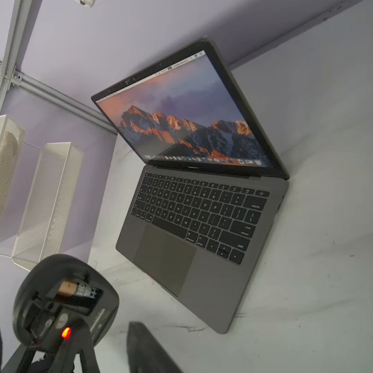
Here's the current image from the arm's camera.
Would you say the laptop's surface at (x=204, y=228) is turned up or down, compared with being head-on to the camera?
Up.

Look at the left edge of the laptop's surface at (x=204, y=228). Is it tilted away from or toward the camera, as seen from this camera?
Away.

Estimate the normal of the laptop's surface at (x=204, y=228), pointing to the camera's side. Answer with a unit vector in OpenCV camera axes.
[-0.66, -0.31, -0.68]

